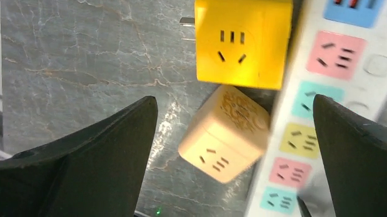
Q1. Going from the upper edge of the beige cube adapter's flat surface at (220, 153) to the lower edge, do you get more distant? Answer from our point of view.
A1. Yes

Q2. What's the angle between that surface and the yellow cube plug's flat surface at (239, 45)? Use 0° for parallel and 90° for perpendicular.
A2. 2 degrees

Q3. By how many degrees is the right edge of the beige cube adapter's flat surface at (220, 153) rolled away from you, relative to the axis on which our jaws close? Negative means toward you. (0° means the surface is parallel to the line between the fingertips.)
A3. -9

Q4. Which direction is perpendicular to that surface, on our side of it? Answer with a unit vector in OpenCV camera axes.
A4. x=-0.29, y=0.57, z=-0.77

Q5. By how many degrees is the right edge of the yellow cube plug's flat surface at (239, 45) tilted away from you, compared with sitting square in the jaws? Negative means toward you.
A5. -7

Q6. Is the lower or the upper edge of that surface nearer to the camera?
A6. The upper edge

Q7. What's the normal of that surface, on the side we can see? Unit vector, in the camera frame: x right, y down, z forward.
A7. x=-0.26, y=0.57, z=-0.78

